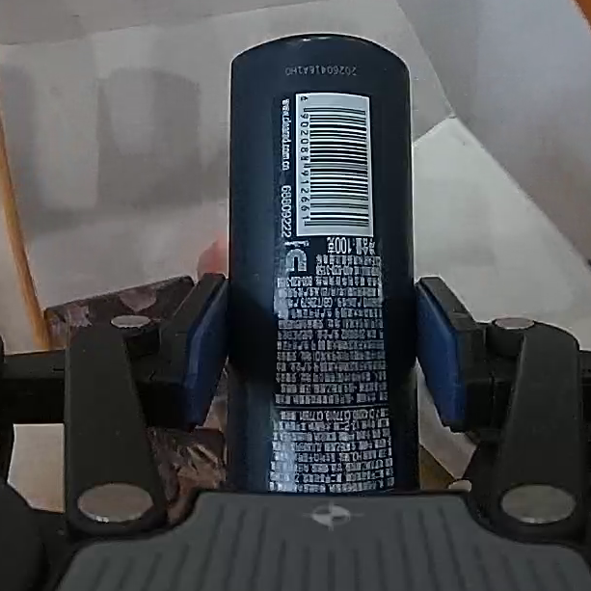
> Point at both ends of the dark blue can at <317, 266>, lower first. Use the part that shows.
<323, 496> and <313, 34>
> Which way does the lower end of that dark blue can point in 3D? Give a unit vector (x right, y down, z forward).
(0.02, 1.00, -0.07)
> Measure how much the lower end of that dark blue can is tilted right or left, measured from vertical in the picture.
1° right
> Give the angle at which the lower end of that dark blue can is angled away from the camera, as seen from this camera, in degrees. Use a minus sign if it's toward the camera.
-7
